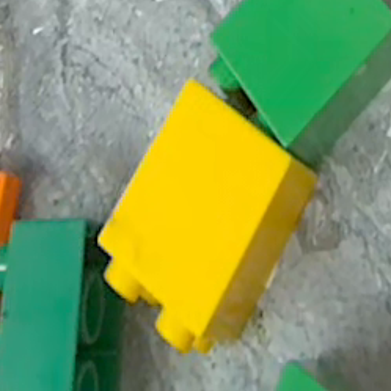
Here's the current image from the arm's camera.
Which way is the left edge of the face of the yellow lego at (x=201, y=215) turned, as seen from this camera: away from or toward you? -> Away.
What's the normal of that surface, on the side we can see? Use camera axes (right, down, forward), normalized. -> (-0.30, -0.11, -0.95)
